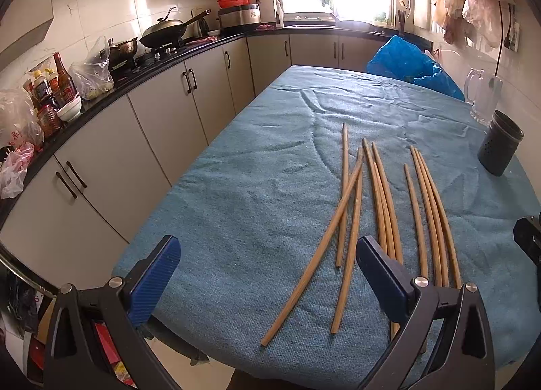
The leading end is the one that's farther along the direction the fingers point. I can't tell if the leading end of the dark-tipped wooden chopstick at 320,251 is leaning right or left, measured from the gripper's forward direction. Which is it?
right
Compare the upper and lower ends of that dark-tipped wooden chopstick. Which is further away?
upper
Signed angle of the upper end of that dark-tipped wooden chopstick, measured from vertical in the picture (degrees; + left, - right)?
-27
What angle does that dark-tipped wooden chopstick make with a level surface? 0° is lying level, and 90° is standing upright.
1 degree
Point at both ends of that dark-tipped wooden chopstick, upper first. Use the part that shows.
363,149 and 262,345
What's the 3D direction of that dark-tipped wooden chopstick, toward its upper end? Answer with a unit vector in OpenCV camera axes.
(0.52, -0.68, 0.52)
